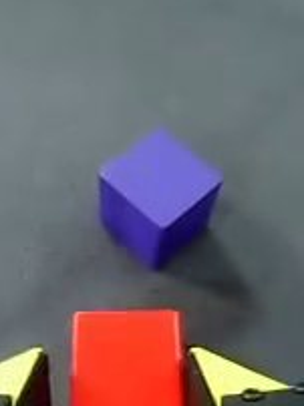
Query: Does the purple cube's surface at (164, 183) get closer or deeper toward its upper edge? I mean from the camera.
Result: Deeper.
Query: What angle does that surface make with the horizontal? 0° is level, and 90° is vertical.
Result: 1°.
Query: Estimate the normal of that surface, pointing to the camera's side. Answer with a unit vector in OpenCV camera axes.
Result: x=0.08, y=-0.55, z=-0.83
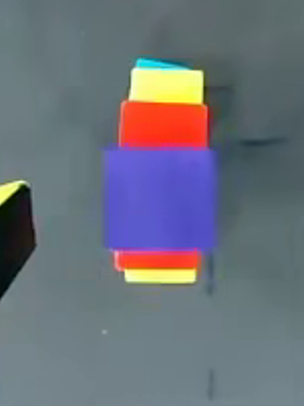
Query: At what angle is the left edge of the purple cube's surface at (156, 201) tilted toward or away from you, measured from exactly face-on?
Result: Away from me by 2°.
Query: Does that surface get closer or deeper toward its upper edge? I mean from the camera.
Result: Closer.
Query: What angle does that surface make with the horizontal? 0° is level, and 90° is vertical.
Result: 3°.
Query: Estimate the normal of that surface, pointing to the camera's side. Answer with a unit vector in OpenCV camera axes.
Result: x=-0.05, y=0.20, z=-0.98
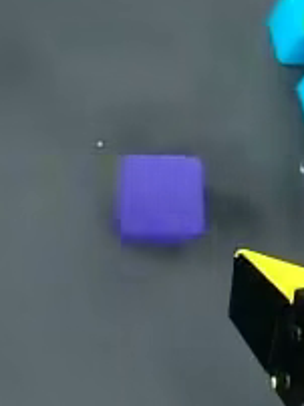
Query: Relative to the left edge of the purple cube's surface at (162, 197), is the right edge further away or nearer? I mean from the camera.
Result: Further away.
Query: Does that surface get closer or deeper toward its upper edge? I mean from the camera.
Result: Deeper.
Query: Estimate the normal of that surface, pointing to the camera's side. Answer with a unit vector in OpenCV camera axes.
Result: x=0.14, y=-0.24, z=-0.96
